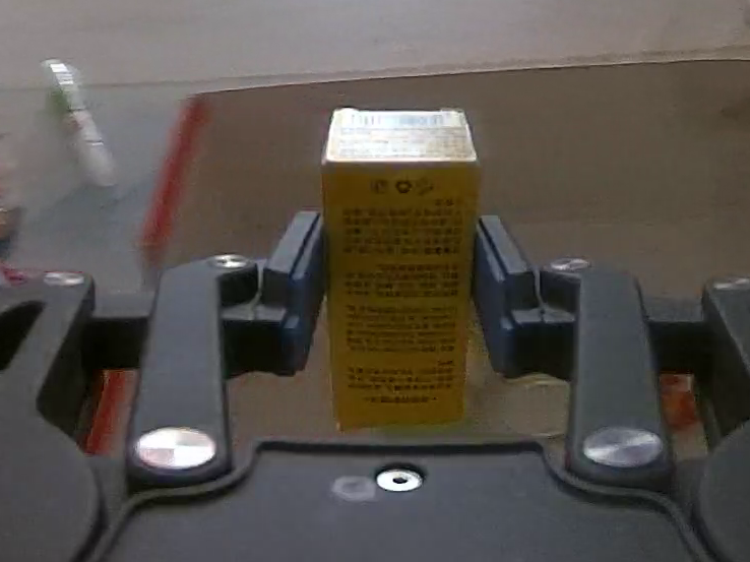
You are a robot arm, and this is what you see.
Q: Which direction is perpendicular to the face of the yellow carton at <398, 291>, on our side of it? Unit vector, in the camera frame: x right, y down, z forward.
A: x=-0.08, y=0.55, z=-0.83
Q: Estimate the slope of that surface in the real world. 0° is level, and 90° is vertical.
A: 64 degrees.
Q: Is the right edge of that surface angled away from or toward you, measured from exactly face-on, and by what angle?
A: Toward by 3 degrees.
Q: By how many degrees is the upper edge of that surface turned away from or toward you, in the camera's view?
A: Toward by 34 degrees.
